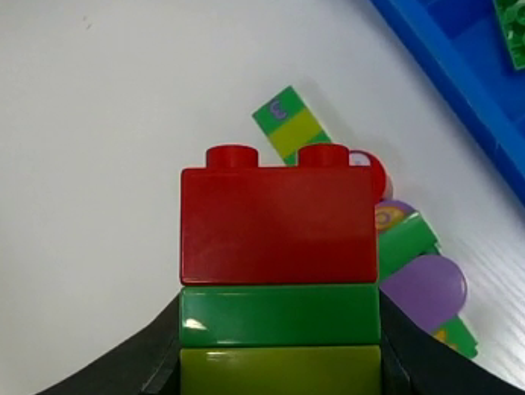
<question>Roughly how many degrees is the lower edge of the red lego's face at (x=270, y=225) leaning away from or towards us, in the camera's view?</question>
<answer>towards by 7 degrees</answer>
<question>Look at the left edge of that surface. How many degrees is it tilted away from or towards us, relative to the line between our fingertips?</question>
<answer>0 degrees</answer>
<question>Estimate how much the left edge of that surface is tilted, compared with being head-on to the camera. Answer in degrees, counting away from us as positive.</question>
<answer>2</answer>
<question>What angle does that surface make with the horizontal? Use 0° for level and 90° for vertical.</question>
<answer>17 degrees</answer>
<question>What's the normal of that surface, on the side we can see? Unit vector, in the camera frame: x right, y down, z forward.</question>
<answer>[-0.05, -0.17, -0.98]</answer>
